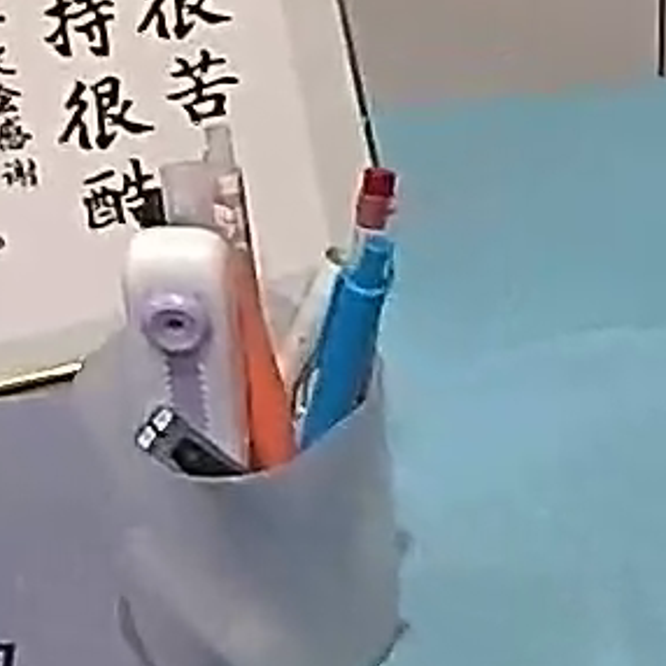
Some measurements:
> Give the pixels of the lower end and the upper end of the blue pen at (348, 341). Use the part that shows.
(314, 452) and (381, 230)
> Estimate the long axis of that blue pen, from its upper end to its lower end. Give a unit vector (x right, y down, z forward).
(-0.23, 0.79, 0.57)
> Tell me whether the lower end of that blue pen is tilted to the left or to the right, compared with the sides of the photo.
To the left.
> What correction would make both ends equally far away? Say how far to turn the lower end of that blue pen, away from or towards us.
Turn it towards us by 35°.
